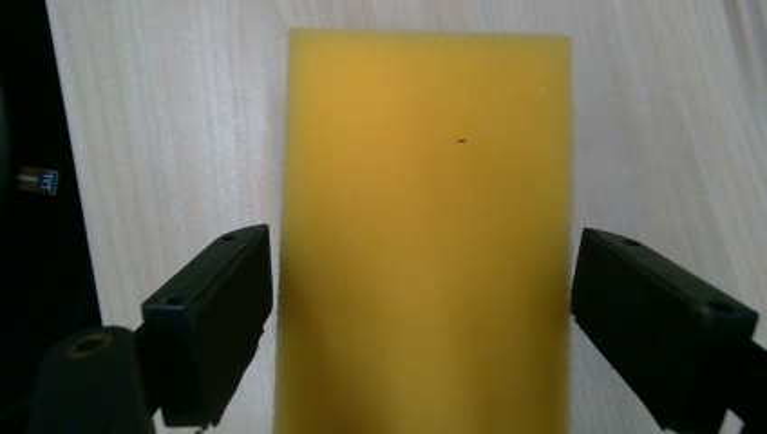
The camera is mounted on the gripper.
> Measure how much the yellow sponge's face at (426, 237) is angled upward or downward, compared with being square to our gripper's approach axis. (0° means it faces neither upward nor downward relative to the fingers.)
19° up
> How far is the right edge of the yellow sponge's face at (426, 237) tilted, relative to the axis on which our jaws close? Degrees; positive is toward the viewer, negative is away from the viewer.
1
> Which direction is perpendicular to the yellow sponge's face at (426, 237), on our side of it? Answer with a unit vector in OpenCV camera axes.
x=-0.01, y=-0.04, z=-1.00
